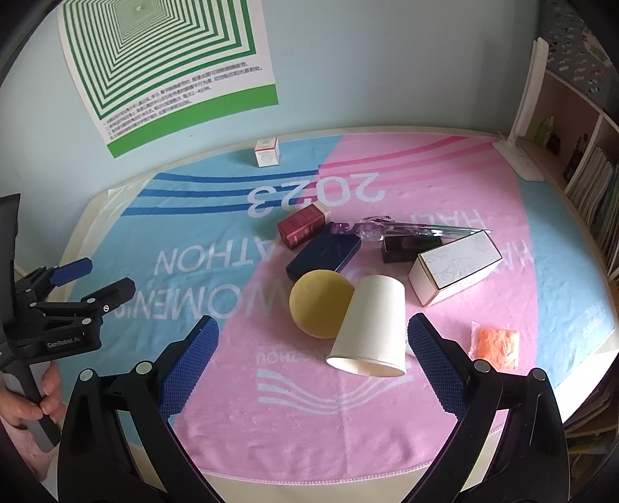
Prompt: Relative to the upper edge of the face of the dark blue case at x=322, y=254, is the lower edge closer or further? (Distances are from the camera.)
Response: Closer.

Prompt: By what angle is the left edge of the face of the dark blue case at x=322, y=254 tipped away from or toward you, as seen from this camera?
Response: Away by 5°.

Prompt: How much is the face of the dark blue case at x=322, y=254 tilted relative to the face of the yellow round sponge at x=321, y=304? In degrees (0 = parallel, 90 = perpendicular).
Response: 11°.

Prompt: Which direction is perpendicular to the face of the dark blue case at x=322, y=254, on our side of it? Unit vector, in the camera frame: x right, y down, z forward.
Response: x=-0.12, y=-0.54, z=-0.83

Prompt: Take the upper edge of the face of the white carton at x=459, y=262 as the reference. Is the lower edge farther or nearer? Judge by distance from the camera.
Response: Nearer.

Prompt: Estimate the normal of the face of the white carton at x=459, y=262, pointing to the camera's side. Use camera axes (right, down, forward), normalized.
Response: x=-0.12, y=-0.54, z=-0.83

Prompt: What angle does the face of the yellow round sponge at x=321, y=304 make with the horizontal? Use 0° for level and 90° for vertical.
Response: 10°.

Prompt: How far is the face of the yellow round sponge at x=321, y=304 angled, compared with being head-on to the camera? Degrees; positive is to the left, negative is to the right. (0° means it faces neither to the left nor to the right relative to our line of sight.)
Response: 1

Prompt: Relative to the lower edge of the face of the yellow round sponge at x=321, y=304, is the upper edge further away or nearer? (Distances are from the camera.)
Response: Further away.

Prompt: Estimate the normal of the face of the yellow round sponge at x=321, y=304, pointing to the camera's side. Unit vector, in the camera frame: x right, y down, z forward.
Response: x=-0.06, y=-0.39, z=-0.92

